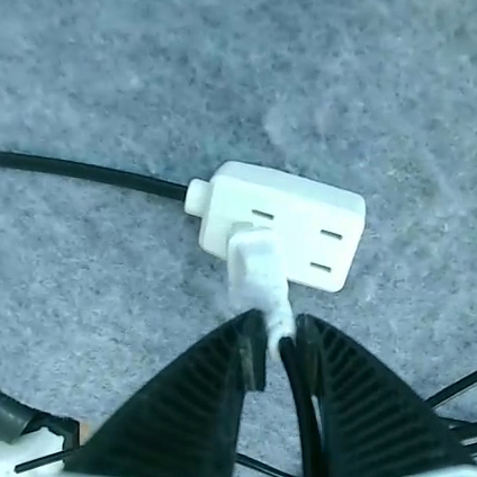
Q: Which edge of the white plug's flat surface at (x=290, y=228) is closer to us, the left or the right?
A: right
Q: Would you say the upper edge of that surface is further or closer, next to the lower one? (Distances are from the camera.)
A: closer
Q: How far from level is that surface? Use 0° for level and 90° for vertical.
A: 7 degrees
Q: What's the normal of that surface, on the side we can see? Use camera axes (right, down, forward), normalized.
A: [-0.26, 0.42, -0.87]
